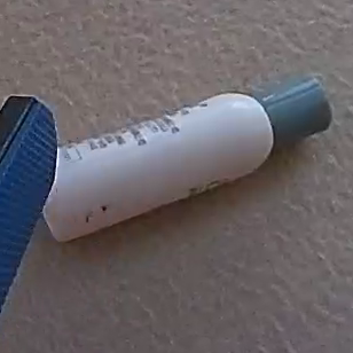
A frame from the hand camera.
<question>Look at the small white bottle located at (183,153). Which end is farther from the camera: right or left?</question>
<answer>right</answer>
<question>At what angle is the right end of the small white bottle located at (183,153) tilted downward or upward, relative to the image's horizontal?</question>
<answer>up by 21°</answer>
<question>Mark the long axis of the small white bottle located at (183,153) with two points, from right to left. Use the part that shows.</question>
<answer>(325,95) and (39,204)</answer>
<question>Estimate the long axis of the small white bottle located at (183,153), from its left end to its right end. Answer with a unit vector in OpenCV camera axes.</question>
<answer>x=0.88, y=-0.36, z=0.32</answer>
